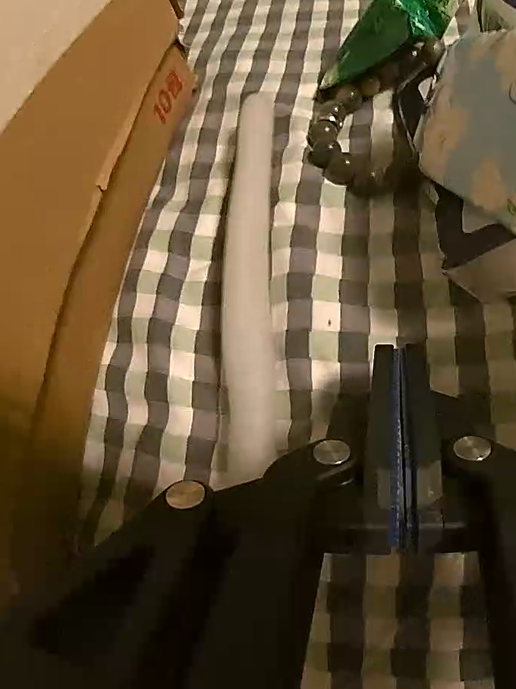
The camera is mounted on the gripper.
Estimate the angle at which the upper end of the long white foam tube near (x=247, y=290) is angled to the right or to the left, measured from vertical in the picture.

0°.

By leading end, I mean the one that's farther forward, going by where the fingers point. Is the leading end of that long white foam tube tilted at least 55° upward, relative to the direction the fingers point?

No.

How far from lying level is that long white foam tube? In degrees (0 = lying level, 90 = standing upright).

2°.

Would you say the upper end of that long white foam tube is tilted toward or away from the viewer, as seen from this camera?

Away.

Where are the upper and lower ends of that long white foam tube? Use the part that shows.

(x=256, y=94) and (x=256, y=485)

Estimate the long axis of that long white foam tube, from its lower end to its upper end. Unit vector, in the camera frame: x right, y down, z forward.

x=-0.02, y=-0.93, z=0.36

